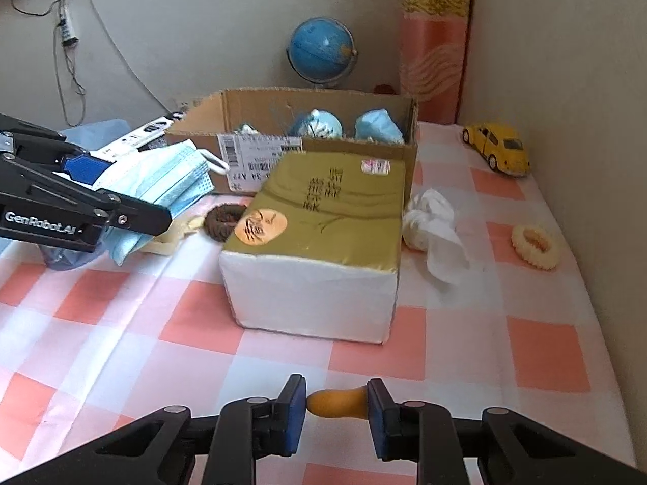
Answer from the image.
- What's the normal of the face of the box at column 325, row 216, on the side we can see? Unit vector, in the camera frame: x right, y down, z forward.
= [-0.01, -0.78, -0.62]
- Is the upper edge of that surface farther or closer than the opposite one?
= farther
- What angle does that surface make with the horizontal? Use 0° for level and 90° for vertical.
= 2 degrees
